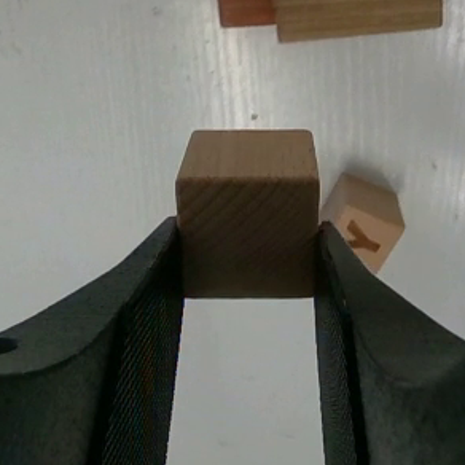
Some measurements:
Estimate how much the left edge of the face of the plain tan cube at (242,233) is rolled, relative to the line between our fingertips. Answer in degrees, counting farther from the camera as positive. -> -1
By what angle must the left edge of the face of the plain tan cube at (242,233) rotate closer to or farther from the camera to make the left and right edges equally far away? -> Turn it 2 deg closer to the camera.
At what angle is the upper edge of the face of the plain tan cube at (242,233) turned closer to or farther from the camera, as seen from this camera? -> 28 deg closer.
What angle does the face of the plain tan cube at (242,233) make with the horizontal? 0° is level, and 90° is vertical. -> 5 deg.
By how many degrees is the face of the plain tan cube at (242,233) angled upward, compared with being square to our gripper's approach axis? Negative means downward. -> 29
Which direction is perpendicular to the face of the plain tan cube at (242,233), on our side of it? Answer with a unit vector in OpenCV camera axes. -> [-0.05, 0.47, -0.88]
